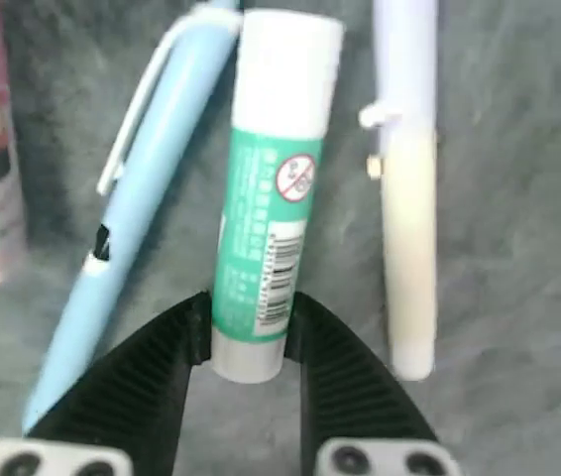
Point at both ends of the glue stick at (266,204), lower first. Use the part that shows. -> (239,382) and (296,12)
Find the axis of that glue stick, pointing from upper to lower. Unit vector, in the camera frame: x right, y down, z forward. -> x=-0.16, y=0.93, z=0.34
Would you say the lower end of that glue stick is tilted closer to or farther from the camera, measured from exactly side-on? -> farther
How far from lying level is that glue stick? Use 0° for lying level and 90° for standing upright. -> 3 degrees
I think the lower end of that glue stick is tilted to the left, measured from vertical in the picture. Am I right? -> yes
